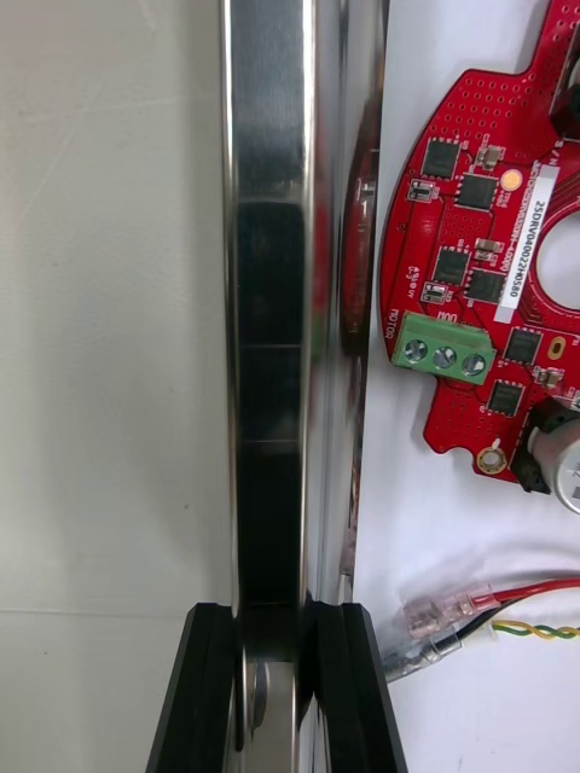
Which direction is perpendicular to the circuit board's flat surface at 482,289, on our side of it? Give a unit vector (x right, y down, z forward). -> [-0.15, 0.26, -0.95]
